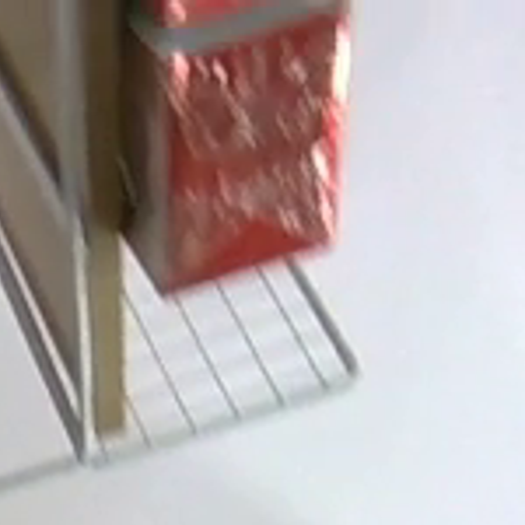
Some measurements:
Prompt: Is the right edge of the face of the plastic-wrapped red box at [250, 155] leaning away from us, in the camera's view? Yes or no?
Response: Yes.

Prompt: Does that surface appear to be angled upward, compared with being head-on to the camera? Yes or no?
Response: No.

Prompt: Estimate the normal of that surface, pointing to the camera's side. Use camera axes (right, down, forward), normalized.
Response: [0.39, 0.43, -0.82]

